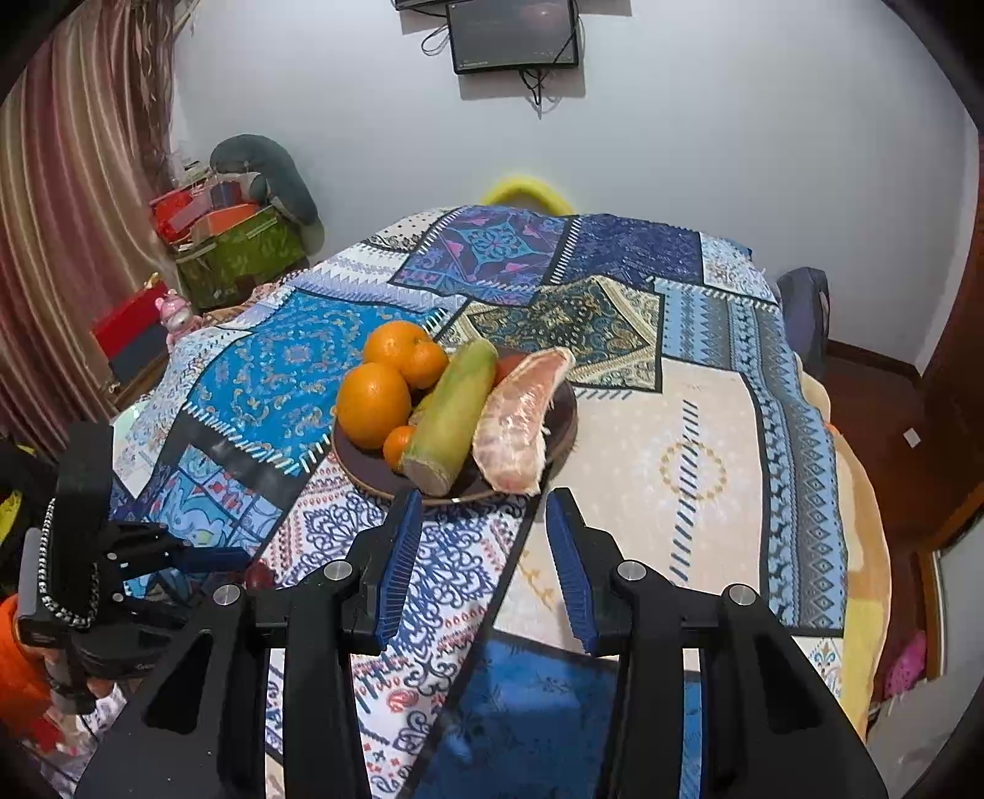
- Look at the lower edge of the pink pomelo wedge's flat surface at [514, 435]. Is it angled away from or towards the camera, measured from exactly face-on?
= towards the camera
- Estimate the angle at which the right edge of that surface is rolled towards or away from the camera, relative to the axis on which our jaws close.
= 15° towards the camera
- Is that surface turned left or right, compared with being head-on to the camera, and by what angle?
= 11° left
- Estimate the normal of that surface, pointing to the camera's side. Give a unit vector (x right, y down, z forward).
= x=-0.23, y=-0.52, z=-0.83
